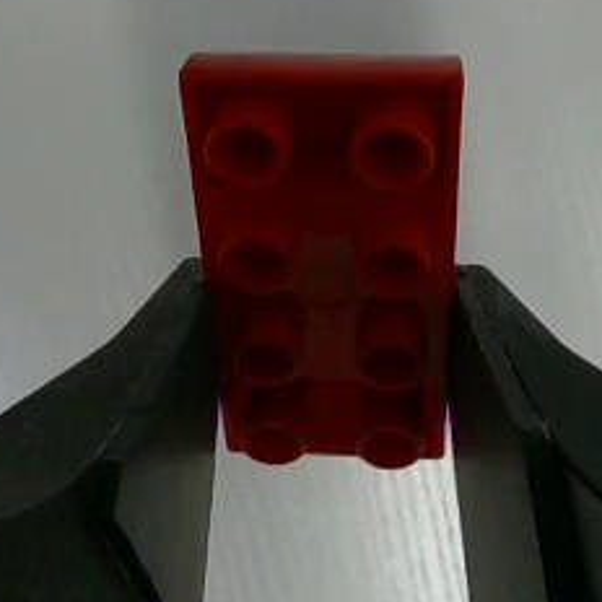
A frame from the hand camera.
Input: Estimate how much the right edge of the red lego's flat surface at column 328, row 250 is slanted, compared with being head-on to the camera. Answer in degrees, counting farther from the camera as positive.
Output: -3
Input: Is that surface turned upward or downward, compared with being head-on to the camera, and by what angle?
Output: Down by 38 degrees.
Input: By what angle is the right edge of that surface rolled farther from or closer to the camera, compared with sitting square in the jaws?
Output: Closer by 2 degrees.
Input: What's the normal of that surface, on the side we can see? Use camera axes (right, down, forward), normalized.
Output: (-0.06, 0.66, -0.75)
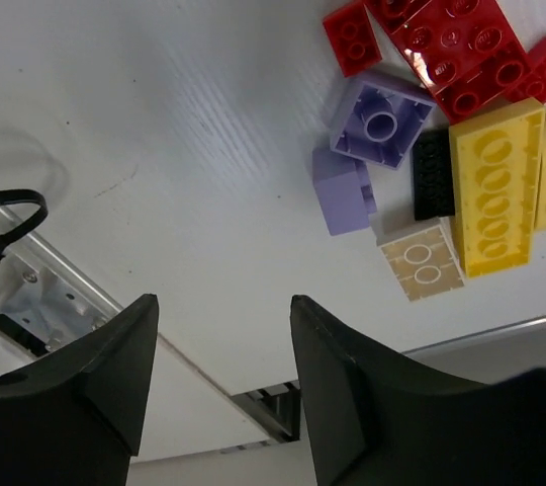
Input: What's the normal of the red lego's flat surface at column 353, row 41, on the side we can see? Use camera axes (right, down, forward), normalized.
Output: (-0.11, 0.61, -0.78)
